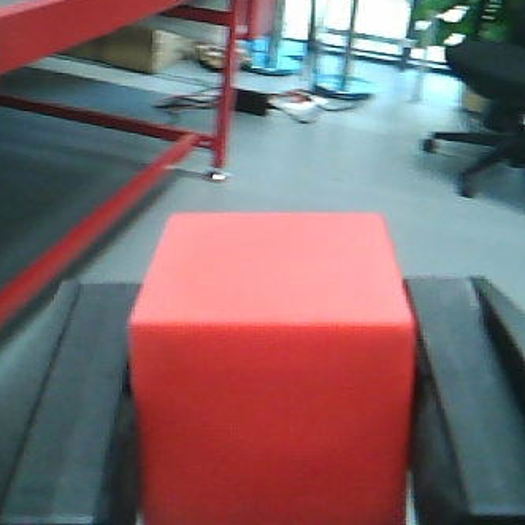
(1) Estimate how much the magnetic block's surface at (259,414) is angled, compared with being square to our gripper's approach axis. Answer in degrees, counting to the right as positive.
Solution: 0
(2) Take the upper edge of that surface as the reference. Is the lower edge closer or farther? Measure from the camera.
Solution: farther
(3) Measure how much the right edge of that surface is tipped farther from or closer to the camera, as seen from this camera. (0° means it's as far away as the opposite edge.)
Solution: 0°
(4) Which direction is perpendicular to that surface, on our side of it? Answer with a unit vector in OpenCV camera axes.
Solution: (0.01, 0.41, -0.91)
